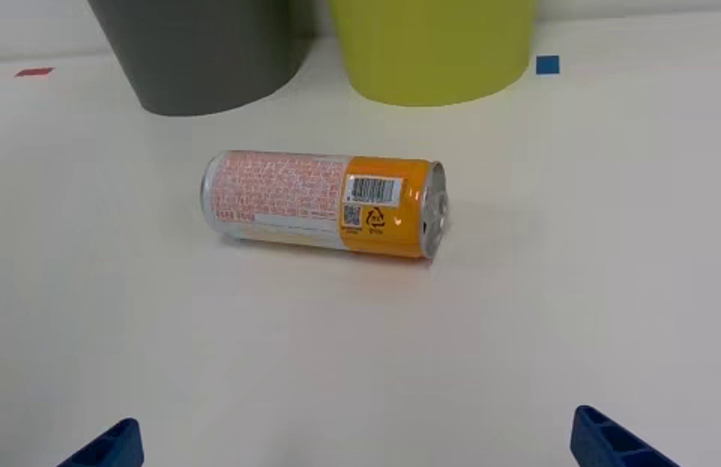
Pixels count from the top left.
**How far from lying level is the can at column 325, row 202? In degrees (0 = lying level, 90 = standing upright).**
0 degrees

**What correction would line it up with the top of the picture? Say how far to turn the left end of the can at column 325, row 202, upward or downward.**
turn it 5 degrees downward

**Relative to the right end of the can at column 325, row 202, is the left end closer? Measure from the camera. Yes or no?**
no

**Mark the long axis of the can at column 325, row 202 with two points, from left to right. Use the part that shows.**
column 202, row 192 and column 446, row 213

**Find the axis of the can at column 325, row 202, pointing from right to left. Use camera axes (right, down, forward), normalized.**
x=-0.94, y=-0.10, z=0.33

